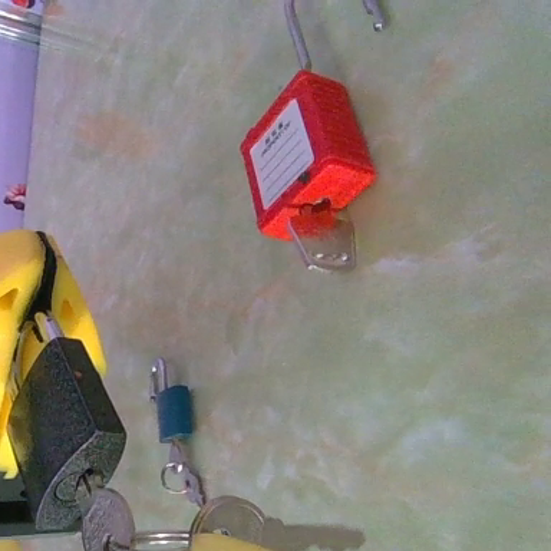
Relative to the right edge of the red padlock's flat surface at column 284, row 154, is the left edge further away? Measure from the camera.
yes
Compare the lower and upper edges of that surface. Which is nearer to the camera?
lower
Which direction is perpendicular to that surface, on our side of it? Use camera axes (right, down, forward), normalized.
[-0.78, -0.18, -0.60]
